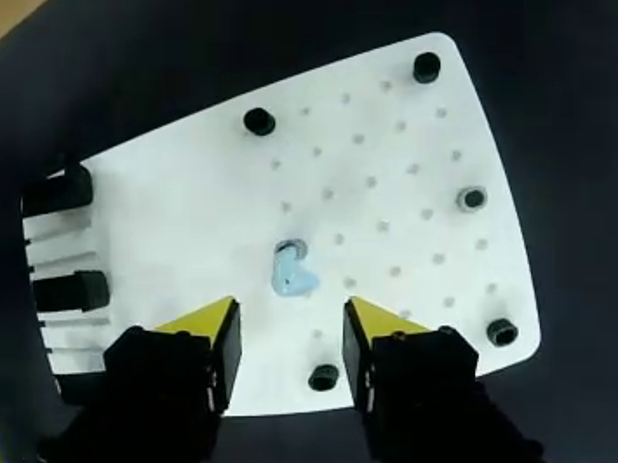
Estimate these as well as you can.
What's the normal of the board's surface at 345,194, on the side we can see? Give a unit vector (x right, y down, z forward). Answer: x=-0.22, y=0.01, z=-0.98
